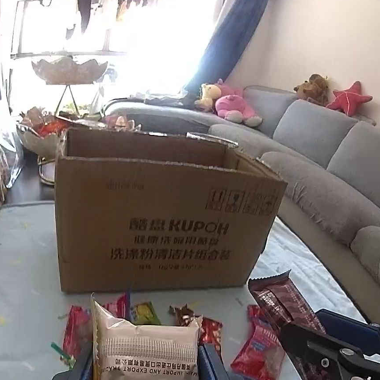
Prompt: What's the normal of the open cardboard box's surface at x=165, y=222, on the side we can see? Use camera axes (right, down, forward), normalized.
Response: x=0.31, y=0.41, z=-0.86

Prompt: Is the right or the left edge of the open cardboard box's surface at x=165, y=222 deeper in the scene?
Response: The right edge.

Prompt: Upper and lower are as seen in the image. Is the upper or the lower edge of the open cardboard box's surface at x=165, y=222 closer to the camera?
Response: The upper edge.

